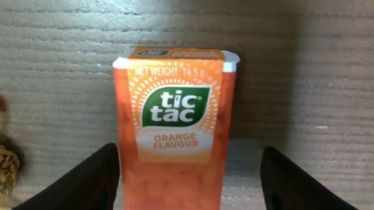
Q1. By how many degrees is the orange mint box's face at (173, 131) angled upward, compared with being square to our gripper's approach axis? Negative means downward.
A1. 9

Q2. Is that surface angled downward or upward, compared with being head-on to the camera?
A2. downward

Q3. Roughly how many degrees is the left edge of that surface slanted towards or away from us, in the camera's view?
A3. away from us by 4 deg

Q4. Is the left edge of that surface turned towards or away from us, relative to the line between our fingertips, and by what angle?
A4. towards us by 2 deg

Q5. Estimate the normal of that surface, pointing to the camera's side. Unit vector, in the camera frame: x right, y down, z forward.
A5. (-0.02, 0.43, -0.90)

